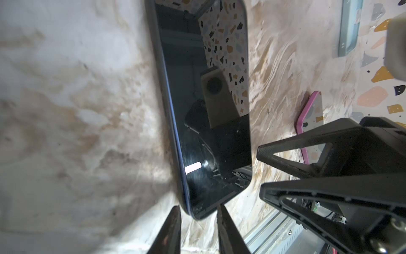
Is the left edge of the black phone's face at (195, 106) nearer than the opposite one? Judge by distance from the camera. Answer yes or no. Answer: yes
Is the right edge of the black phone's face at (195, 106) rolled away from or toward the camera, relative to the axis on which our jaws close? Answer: away
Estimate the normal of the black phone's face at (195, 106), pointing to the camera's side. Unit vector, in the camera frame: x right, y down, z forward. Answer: x=0.52, y=0.12, z=-0.84
